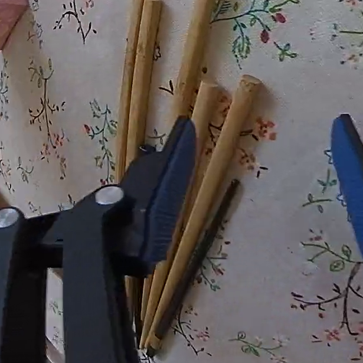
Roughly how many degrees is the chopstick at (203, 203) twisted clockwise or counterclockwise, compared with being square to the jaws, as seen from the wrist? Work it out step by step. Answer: Ends: upper (252, 76); lower (155, 326)
Axis, lower to upper (right, down, forward): [0.27, -0.78, -0.56]
Fingers: [0.20, -0.61, 0.77]
Result: clockwise by 21°
